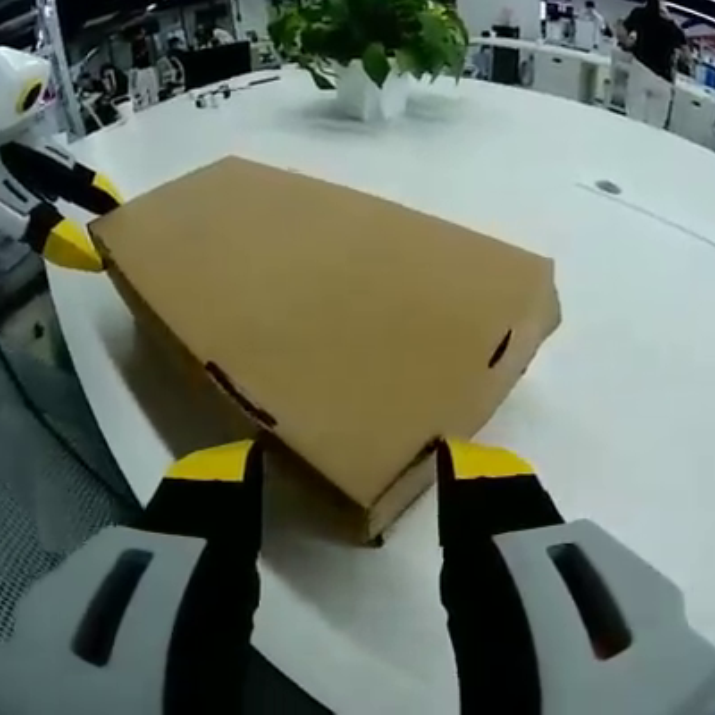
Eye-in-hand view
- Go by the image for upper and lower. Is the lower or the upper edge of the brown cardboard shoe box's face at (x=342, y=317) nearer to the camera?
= Lower
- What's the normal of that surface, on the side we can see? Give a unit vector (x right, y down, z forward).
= x=-0.05, y=-0.62, z=-0.78
